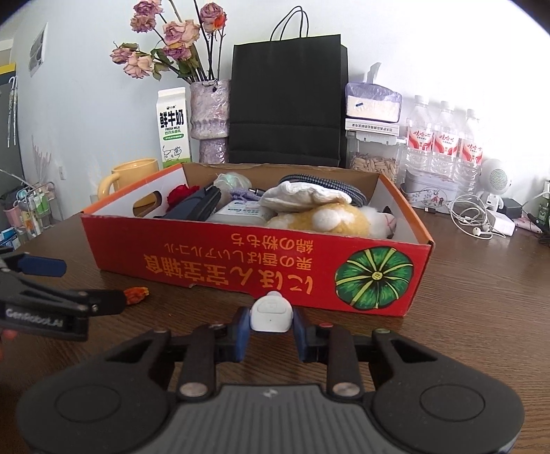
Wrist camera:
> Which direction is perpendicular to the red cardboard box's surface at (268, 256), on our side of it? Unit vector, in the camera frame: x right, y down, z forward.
[-0.20, 0.45, -0.87]
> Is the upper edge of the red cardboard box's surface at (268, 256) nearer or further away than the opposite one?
nearer
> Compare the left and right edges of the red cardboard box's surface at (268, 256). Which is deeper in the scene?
left
